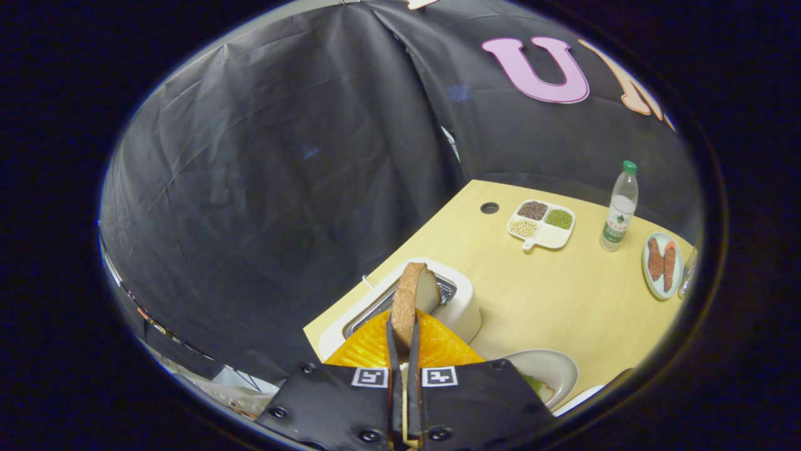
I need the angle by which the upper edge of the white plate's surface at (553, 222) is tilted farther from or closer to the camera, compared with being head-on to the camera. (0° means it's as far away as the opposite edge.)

farther by 46°

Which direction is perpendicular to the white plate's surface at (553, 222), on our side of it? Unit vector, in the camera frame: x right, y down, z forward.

(-0.41, -0.71, -0.57)

